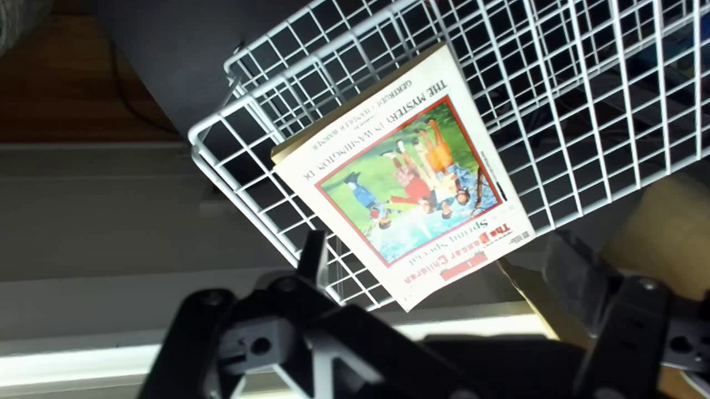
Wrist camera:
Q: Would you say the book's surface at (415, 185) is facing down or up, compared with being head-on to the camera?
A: Down.
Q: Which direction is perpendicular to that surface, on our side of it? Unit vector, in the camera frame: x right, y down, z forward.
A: [0.15, 0.55, -0.82]
